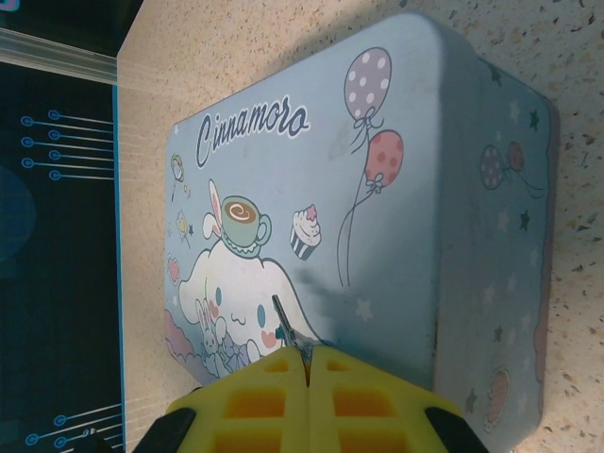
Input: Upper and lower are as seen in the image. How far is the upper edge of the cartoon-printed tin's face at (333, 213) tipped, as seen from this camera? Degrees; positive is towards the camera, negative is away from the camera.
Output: -2
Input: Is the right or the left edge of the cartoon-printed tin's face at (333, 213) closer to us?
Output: Right
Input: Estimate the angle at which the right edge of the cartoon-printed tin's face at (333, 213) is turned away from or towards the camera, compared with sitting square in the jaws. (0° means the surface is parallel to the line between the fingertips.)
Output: Towards by 51 degrees
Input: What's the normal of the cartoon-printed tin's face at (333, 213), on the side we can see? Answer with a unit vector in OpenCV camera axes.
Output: [-0.79, 0.00, -0.62]
